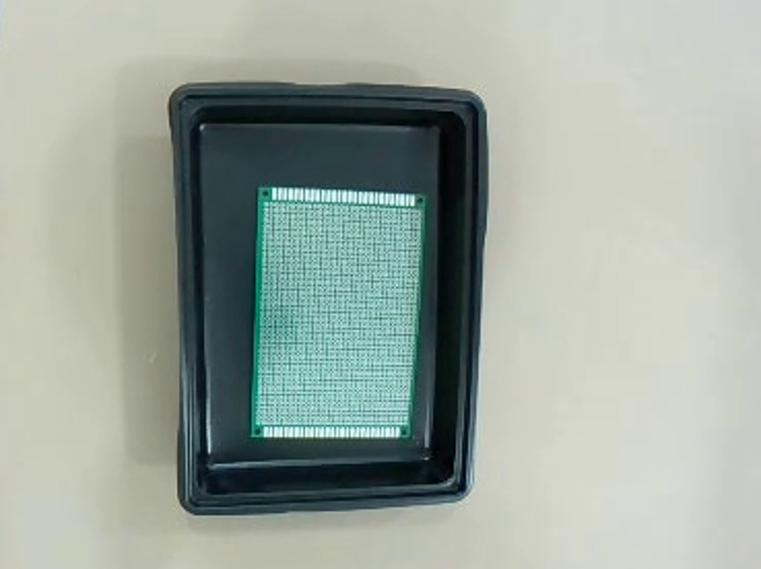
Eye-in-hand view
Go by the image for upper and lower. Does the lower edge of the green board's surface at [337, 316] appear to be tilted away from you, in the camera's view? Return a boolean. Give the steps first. Normal (right, down, forward): (0.24, 0.10, -0.97)
Result: True
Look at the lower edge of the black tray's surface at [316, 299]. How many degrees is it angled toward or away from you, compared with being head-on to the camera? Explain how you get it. Normal (right, down, forward): (0.25, 0.11, -0.96)
Result: 7° away
